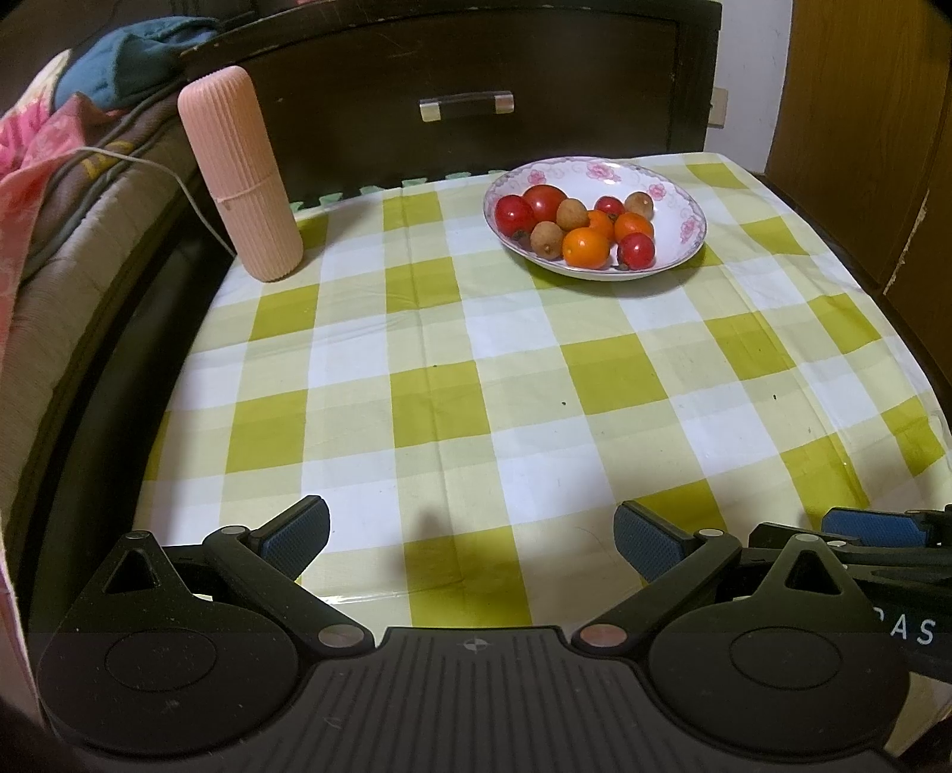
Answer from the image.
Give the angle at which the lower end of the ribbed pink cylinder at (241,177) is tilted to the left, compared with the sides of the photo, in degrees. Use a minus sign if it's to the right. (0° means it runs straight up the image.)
-20
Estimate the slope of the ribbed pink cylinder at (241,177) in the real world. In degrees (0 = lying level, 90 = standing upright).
89 degrees
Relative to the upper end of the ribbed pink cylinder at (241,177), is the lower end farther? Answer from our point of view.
yes
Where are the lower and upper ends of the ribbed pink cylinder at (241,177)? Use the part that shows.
(282,279) and (207,75)
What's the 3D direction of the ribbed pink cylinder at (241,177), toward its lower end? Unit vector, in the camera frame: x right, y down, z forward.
[0.05, 0.59, 0.80]
